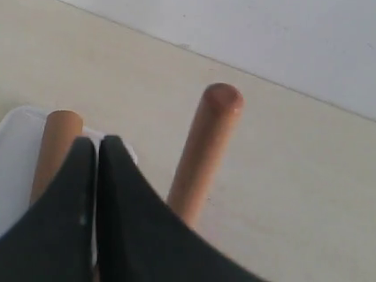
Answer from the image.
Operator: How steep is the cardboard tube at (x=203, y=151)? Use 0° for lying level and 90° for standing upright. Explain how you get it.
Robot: Ends: lower (x=179, y=221); upper (x=226, y=84)
Axis, upper to lower (right, down, forward): (-0.21, 0.65, 0.73)
Up: (0.18, -0.57, -0.80)
Result: 84°.
